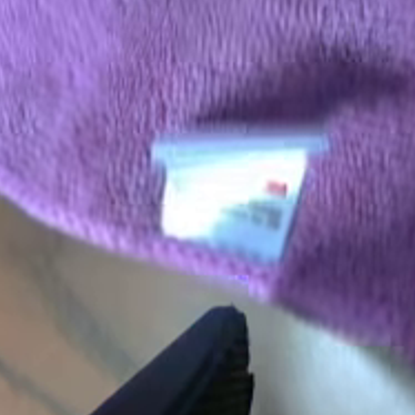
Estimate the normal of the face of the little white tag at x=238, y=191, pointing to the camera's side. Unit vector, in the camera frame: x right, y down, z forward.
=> x=-0.52, y=0.18, z=-0.84
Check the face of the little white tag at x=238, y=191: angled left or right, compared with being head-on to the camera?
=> left
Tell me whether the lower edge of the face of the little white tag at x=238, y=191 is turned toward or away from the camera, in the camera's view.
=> away from the camera
